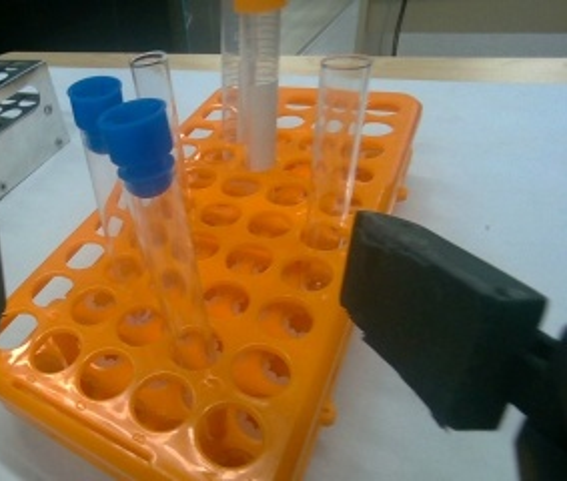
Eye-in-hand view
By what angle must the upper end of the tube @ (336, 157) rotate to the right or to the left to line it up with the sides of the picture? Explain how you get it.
Ends: upper (347, 56); lower (326, 250)
Result: turn it 6° to the left
